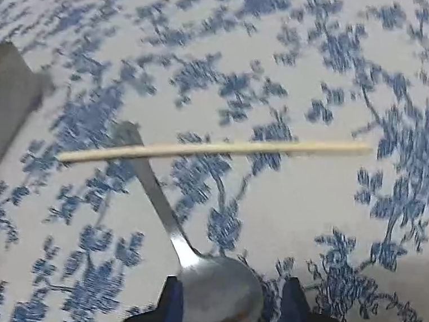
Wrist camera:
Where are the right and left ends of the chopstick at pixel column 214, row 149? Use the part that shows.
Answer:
column 371, row 148 and column 57, row 157
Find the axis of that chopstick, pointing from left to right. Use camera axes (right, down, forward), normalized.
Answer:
[0.98, -0.02, -0.20]
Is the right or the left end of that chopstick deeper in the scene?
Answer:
Left.
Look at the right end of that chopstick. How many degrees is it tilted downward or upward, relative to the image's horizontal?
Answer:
Up by 2 deg.
